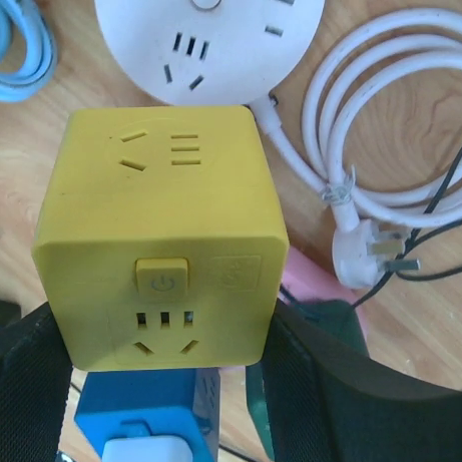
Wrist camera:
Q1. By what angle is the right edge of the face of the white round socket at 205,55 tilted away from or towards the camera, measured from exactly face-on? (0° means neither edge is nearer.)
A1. Towards by 6°.

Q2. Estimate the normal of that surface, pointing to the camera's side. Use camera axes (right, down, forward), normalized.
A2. (-0.05, 0.40, -0.92)

